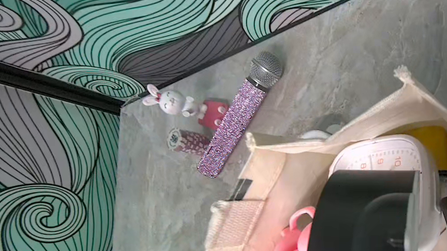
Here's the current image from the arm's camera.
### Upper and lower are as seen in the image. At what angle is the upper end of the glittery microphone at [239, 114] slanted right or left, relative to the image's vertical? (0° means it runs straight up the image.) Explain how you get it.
Ends: upper [274, 55]; lower [204, 174]
Result: 30 degrees right

